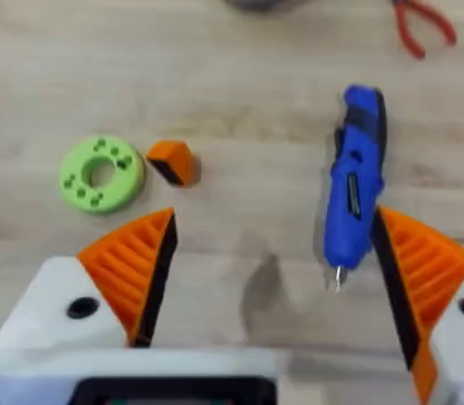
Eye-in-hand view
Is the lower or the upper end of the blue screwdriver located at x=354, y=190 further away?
the upper end
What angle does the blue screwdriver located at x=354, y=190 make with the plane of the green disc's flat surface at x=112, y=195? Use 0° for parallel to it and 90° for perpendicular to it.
2 deg
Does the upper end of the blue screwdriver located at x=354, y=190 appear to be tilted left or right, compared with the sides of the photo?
right
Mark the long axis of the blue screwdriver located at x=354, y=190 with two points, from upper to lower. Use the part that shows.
x=372, y=86 and x=337, y=290
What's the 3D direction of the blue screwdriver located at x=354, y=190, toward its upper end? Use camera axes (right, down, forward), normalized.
(0.25, -0.93, 0.28)
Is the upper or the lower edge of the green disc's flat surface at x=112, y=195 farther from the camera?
the upper edge
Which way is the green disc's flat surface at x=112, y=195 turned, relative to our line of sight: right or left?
left
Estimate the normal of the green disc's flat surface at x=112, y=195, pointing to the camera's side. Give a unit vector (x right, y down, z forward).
(-0.13, -0.28, -0.95)
